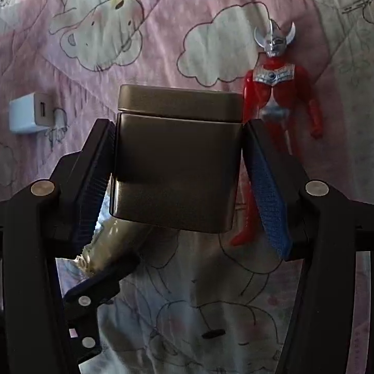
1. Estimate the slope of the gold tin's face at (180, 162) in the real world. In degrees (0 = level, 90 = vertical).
24 degrees
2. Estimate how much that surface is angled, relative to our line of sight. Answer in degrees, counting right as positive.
-7
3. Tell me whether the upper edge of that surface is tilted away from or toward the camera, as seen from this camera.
toward
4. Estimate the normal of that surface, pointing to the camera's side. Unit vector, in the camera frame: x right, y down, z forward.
[-0.09, 0.28, -0.96]
